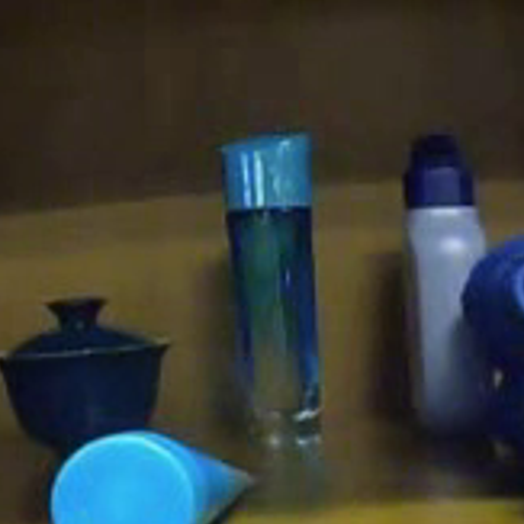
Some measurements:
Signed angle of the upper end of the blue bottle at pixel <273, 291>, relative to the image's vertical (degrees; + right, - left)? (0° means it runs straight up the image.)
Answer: -3
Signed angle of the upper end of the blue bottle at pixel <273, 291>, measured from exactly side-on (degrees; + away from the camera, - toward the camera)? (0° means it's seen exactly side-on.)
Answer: -7
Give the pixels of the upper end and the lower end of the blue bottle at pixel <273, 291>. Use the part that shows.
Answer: <264, 133> and <281, 449>
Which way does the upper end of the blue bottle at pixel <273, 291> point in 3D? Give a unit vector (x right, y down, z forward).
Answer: x=-0.05, y=-0.99, z=-0.09
